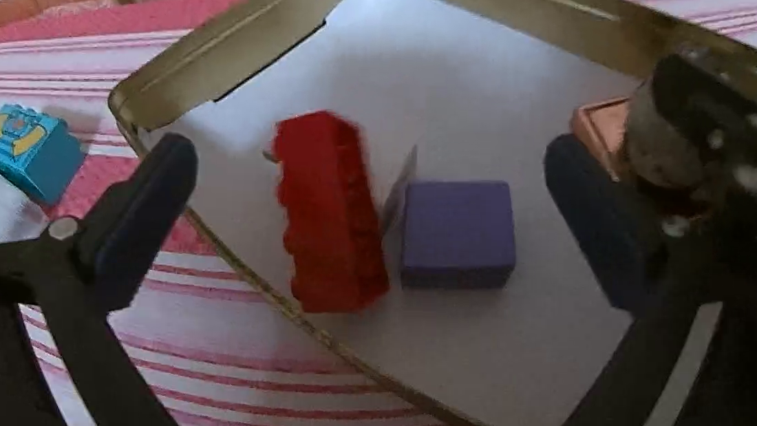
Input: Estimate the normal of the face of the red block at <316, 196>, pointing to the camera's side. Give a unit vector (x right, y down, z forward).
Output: x=-0.26, y=0.08, z=-0.96
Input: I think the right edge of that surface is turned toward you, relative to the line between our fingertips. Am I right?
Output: yes
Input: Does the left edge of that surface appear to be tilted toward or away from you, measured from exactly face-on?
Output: away
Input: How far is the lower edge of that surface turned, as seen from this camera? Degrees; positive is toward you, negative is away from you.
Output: -2
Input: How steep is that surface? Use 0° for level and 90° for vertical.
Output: 33 degrees
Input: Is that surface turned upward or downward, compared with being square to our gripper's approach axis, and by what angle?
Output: 37 degrees up
